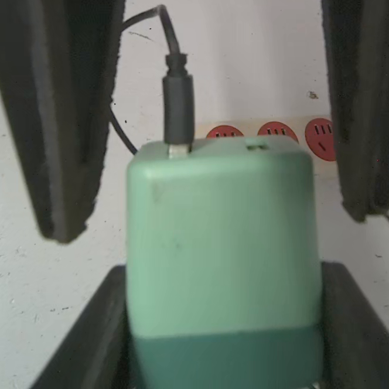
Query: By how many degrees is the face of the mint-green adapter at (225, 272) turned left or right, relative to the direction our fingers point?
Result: 1 deg right
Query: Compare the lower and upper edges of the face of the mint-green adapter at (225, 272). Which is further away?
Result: The lower edge
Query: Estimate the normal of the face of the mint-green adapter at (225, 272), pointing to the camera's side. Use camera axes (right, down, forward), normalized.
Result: x=0.01, y=0.21, z=-0.98
